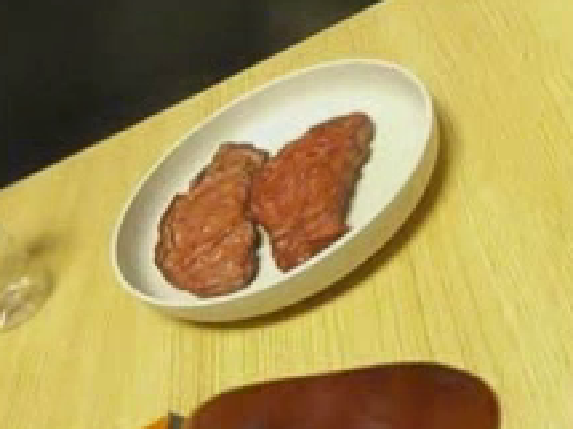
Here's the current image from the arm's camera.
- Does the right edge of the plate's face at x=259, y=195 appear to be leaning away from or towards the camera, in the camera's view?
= towards the camera
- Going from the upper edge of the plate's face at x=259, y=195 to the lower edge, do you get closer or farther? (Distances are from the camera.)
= closer
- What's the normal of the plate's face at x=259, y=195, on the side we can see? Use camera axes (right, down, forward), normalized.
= x=-0.50, y=-0.66, z=-0.56
